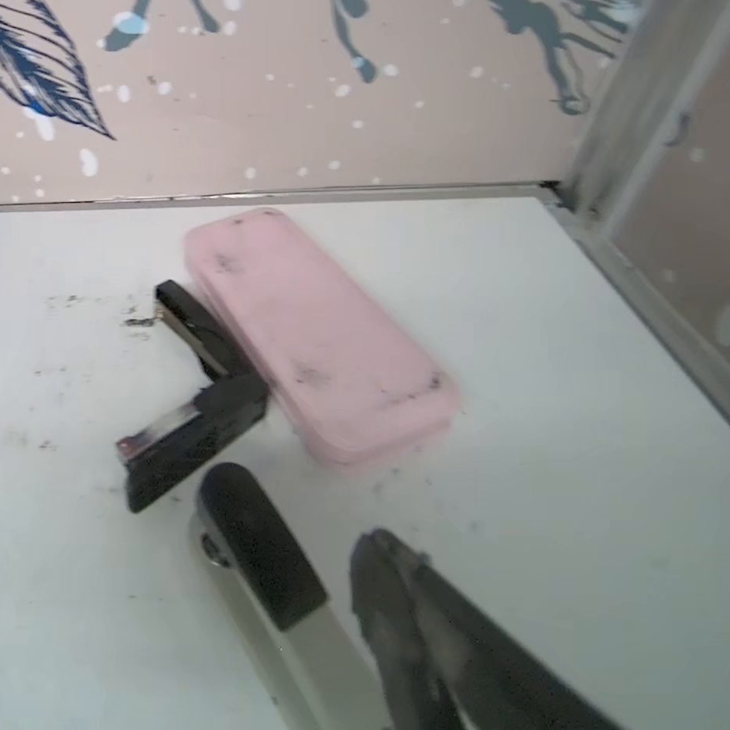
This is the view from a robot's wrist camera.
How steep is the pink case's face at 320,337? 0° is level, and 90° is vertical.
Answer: 1°
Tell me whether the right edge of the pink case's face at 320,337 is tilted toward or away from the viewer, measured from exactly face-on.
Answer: away from the viewer
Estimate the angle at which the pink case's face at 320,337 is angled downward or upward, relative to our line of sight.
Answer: 42° upward
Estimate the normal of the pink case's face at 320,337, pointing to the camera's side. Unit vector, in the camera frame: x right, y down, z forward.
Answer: (0.21, -0.63, -0.75)
